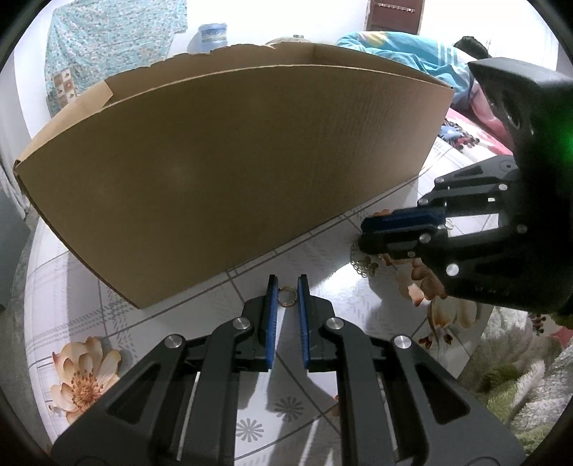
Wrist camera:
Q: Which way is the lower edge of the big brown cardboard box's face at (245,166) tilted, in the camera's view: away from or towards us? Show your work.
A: Normal (right, down, forward): (0.52, 0.71, -0.48)
Result: away
